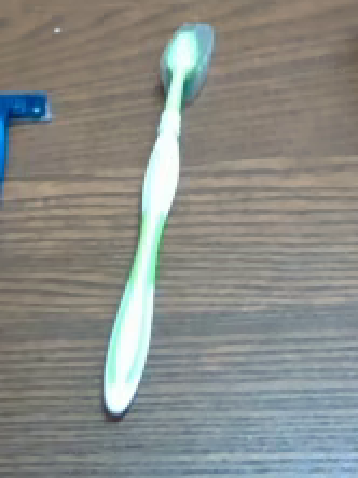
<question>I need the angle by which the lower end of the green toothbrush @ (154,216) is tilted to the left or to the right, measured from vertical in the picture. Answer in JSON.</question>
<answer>{"direction": "left", "degrees": 12}</answer>
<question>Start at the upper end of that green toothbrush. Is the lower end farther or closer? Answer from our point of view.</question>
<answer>closer</answer>
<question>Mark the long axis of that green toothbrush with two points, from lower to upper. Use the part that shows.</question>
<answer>(113,416) and (194,22)</answer>
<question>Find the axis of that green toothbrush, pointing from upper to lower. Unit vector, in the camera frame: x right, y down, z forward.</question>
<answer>[-0.15, 0.82, -0.55]</answer>
